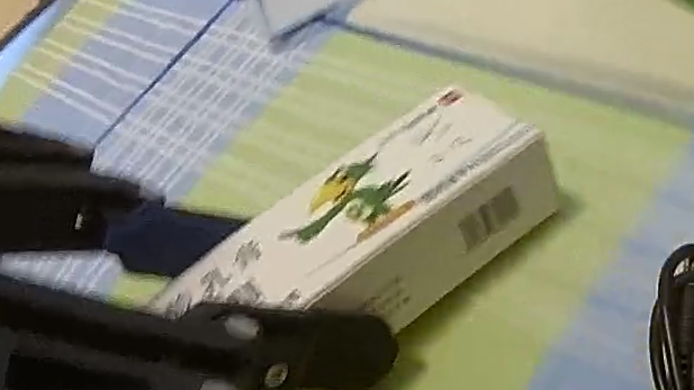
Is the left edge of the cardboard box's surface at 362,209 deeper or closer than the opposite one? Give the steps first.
Normal (right, down, forward): [-0.38, -0.69, -0.62]
Result: deeper
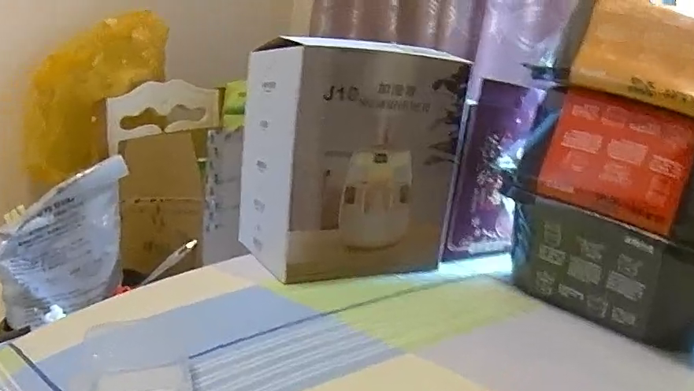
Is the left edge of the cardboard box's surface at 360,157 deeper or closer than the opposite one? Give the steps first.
Normal (right, down, forward): [0.39, 0.21, -0.90]
Result: closer
